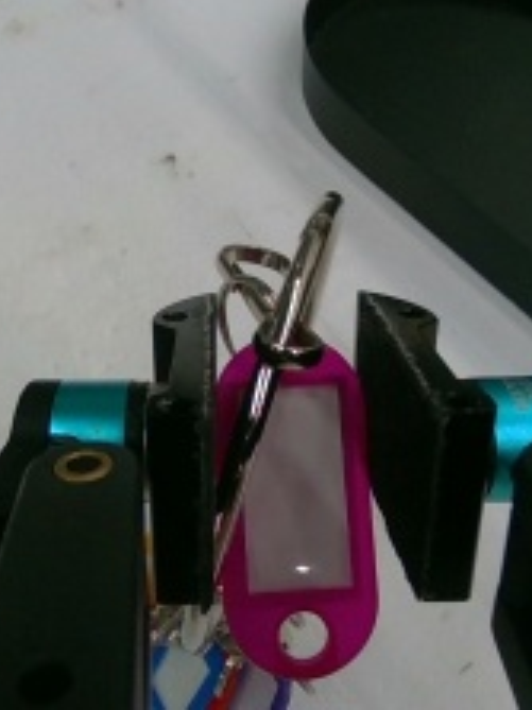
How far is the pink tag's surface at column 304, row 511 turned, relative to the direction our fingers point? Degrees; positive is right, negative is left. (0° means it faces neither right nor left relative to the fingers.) -5
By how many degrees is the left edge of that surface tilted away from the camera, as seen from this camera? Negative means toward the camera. -3
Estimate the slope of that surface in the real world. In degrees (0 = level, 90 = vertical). 19 degrees.
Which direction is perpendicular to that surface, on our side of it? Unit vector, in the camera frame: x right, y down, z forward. [0.00, -0.14, -0.99]
